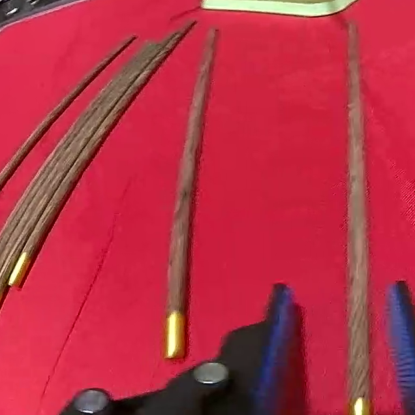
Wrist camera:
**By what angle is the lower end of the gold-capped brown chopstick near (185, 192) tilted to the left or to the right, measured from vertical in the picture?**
7 degrees to the left.

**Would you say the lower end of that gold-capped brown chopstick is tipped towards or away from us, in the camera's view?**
Towards us.

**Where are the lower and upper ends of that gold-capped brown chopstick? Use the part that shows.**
(174, 359) and (213, 28)

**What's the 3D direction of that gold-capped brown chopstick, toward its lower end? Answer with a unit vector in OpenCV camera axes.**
x=-0.05, y=0.76, z=-0.65

